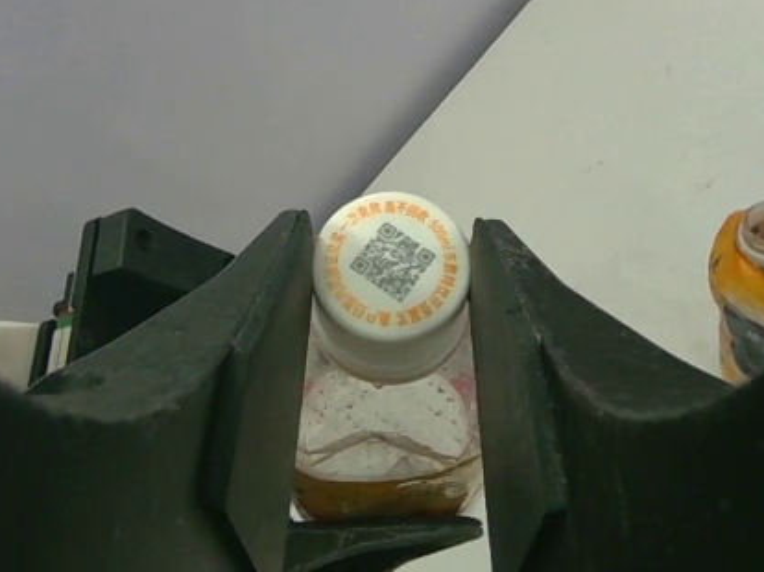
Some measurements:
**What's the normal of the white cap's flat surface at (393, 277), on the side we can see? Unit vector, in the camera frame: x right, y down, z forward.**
[-0.01, -0.34, -0.94]

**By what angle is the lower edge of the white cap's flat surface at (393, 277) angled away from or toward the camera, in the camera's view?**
toward by 21°

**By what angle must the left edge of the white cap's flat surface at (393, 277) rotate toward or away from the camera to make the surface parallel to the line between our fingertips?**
0°

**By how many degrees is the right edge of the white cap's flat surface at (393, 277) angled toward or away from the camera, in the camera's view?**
0°

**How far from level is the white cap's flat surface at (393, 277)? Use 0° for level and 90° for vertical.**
24°

